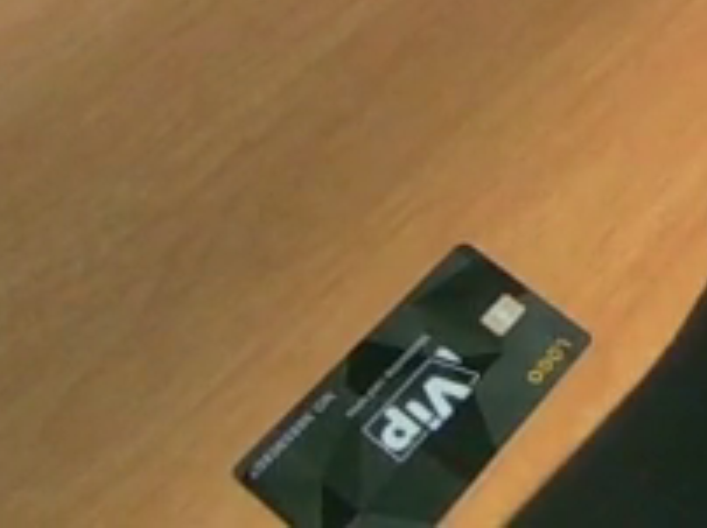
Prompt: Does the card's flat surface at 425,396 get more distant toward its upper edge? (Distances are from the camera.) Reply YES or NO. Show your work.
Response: Normal (right, down, forward): x=-0.07, y=-0.51, z=-0.86
Result: YES

